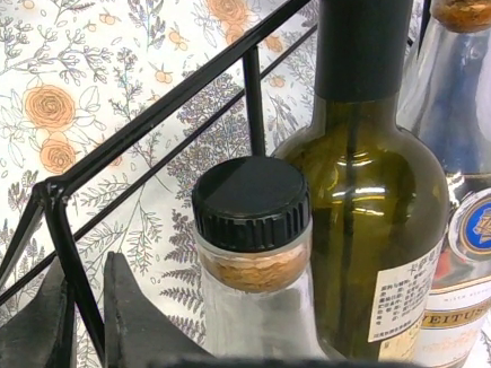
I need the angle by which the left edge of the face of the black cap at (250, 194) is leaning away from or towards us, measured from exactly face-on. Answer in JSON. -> {"direction": "towards", "degrees": 2}
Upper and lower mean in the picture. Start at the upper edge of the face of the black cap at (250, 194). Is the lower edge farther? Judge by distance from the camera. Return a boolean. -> False
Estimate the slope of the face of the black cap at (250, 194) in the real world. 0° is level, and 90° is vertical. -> 37 deg.
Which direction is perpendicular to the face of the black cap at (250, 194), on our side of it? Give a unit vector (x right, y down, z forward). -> [0.02, -0.76, -0.65]
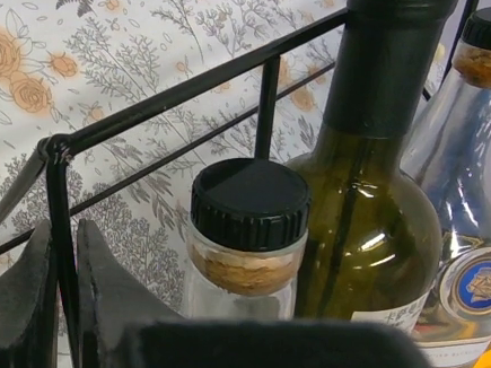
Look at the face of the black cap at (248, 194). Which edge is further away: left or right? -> The right edge.
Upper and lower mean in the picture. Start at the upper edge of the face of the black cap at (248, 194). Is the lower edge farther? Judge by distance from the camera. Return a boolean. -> False
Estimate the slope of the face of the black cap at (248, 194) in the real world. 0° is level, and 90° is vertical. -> 34 deg.
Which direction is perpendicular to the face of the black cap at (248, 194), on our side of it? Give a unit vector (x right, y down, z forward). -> [0.25, -0.75, -0.62]
